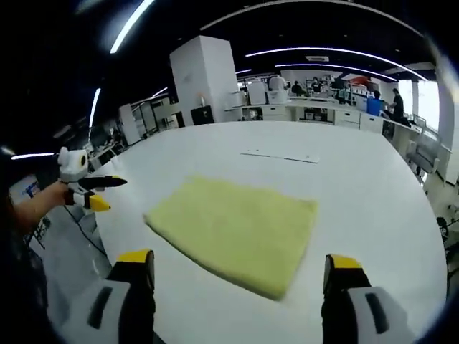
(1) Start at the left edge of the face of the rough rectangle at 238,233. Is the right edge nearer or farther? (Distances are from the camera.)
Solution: Nearer.
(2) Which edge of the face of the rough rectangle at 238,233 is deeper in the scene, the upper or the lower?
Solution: The upper edge.
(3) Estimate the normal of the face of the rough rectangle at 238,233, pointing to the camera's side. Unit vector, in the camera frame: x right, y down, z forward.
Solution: (-0.19, -0.85, -0.49)
